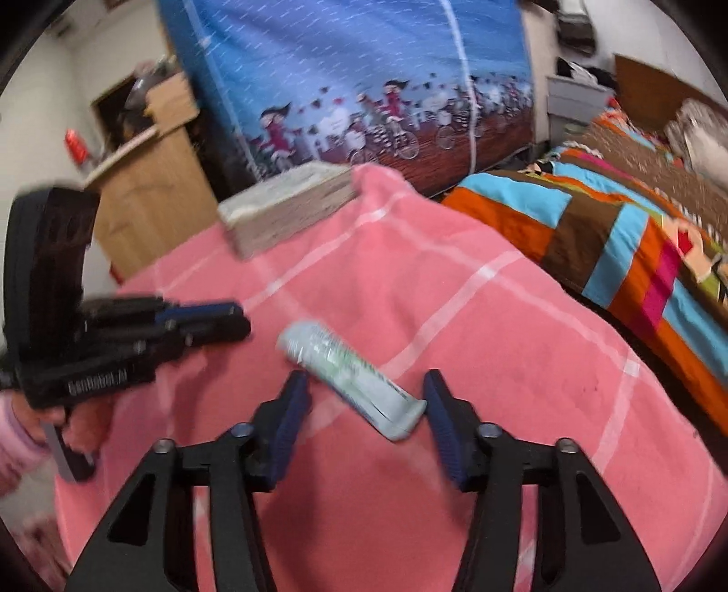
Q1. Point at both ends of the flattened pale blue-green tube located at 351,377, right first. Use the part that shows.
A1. 414,428 and 289,323

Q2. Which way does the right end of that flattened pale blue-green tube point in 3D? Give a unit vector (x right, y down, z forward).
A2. [0.73, 0.46, -0.51]

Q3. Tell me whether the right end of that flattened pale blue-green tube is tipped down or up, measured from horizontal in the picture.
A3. Down.

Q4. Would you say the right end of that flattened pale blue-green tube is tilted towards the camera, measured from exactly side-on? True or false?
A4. True.

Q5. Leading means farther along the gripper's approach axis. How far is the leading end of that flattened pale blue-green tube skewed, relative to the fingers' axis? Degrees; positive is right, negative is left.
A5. -50

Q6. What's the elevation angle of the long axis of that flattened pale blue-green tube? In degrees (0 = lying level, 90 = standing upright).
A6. 6°.

